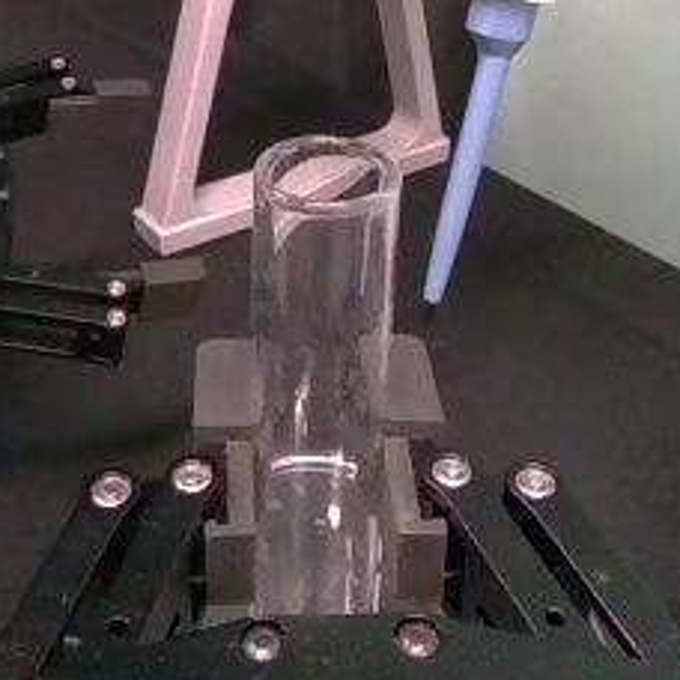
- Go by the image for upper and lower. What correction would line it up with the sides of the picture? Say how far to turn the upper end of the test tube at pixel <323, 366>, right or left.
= Turn it 1° left.
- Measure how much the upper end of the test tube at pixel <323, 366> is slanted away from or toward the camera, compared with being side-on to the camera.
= 33° toward.
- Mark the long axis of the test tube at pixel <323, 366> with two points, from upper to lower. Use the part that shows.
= <327, 139> and <319, 619>
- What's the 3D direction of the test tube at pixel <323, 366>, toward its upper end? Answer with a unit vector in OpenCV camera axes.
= x=0.03, y=-0.86, z=-0.51
